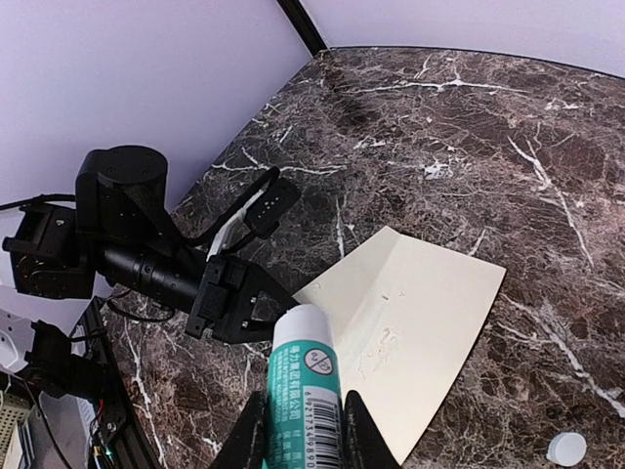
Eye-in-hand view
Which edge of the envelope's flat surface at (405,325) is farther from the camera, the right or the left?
the left edge
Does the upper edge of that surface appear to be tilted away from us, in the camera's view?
yes
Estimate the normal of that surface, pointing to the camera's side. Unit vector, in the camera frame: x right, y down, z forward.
(-0.45, -0.53, -0.72)
